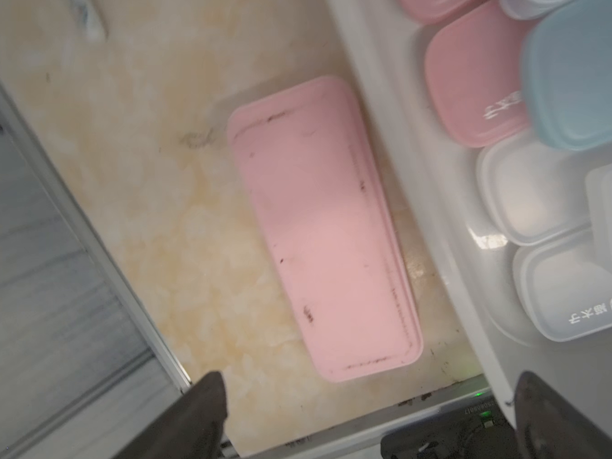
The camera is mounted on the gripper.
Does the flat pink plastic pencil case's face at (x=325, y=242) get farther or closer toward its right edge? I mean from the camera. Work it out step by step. Normal (right, down, forward): x=-0.21, y=0.30, z=-0.93
Result: Closer
